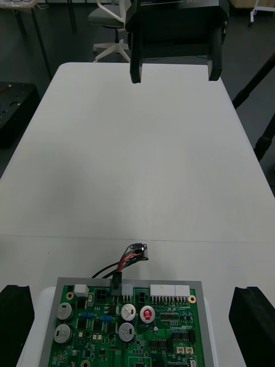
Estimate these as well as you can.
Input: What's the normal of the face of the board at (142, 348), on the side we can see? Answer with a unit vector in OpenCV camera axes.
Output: (0.00, -0.58, -0.82)
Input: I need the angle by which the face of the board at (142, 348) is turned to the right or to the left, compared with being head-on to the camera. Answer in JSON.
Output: {"direction": "right", "degrees": 1}
